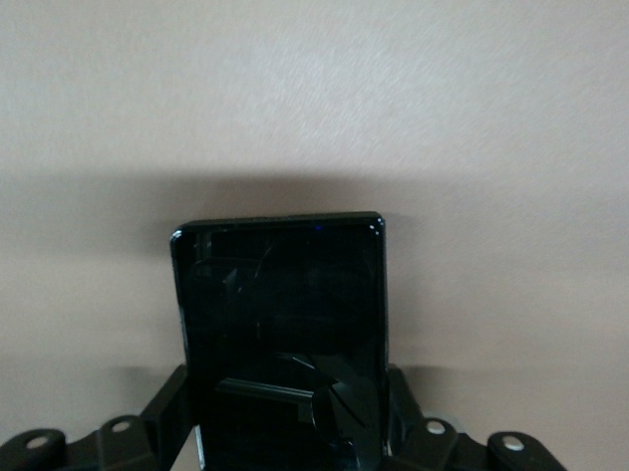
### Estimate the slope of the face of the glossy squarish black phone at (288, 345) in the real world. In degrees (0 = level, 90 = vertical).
4°

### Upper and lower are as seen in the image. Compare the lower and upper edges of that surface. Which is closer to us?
The upper edge

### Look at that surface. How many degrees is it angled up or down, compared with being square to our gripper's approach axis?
Down by 6°

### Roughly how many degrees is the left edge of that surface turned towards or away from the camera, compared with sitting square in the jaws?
Away from the camera by 3°

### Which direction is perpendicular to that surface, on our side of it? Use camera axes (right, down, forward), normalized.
x=-0.05, y=0.19, z=-0.98

